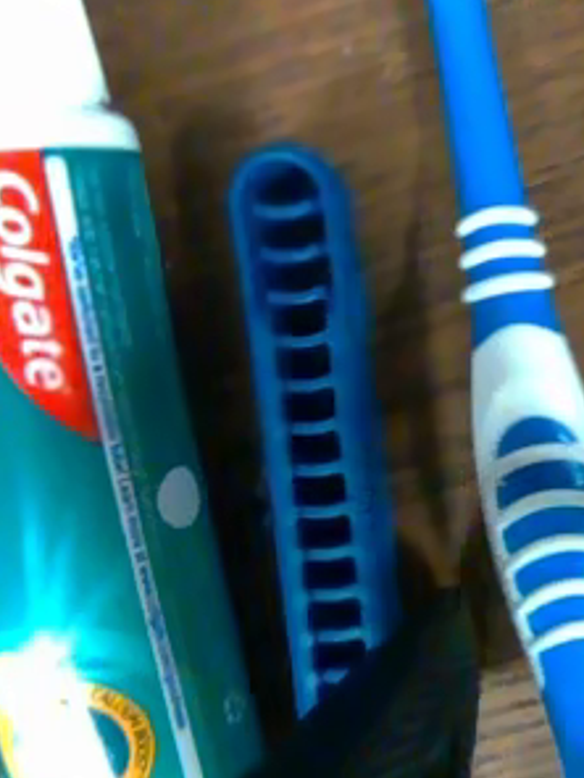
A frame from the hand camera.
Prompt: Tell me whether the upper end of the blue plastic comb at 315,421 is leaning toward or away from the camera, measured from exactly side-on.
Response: Toward the camera

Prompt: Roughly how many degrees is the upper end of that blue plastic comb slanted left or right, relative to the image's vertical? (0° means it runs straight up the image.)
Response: 8° left

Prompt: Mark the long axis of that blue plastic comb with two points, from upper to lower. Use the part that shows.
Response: 275,148 and 357,702

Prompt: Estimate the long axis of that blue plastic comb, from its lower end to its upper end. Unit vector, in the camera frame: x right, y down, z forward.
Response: x=-0.15, y=-0.98, z=-0.13

